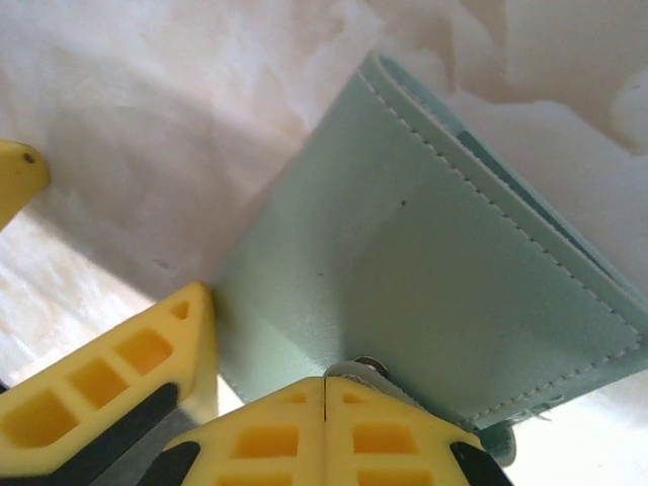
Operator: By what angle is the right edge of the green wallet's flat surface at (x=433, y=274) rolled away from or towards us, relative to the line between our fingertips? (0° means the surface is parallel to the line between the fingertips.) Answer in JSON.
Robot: {"direction": "towards", "degrees": 25}
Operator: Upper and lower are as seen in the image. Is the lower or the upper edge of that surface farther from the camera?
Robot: Lower
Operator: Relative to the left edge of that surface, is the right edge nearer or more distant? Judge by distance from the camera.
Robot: Nearer
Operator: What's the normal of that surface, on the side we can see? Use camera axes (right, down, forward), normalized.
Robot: [-0.41, 0.27, -0.87]
